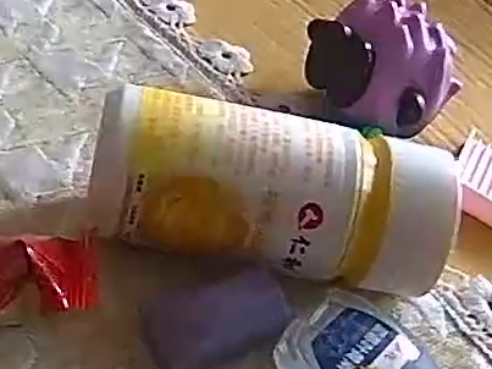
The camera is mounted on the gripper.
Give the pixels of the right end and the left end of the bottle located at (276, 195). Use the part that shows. (457, 230) and (92, 160)
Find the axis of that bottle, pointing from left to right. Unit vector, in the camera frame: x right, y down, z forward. (0.97, 0.18, 0.15)
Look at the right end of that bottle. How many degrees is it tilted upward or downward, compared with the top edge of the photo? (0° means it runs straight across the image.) down by 11°
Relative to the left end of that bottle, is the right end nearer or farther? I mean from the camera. farther
